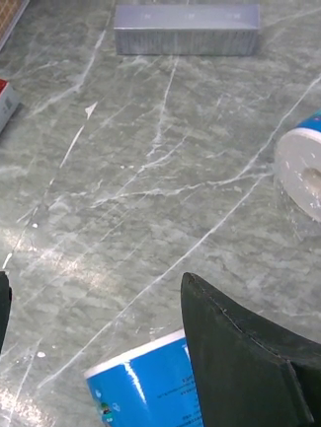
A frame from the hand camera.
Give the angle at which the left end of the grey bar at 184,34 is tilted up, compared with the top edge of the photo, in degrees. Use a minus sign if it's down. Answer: -1
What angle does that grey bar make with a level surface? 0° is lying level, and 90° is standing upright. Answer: 1 degree
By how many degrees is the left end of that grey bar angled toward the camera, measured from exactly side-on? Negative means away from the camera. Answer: 0
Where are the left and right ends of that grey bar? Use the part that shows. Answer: 114,35 and 258,33
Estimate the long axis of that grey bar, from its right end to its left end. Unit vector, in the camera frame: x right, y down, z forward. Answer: x=-1.00, y=-0.06, z=0.03
